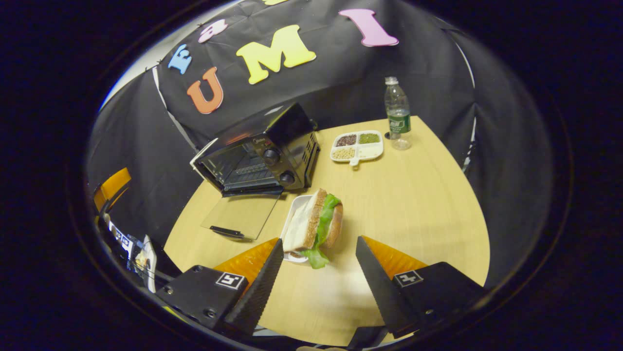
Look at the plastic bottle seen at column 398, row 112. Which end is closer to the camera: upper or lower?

upper

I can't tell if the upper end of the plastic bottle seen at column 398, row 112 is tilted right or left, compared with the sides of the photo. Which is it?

left

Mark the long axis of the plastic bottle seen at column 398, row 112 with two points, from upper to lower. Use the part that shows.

column 391, row 76 and column 401, row 149

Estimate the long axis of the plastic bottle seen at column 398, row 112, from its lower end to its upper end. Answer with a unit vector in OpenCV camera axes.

x=-0.31, y=-0.77, z=-0.56

